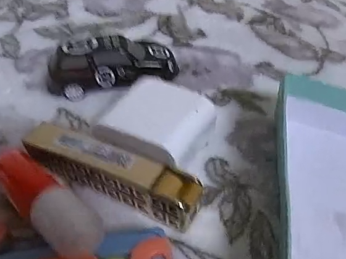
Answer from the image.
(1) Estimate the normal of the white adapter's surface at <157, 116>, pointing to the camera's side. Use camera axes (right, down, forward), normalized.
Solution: [0.06, -0.74, -0.67]
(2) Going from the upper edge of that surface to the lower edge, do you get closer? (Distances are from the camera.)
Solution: Yes
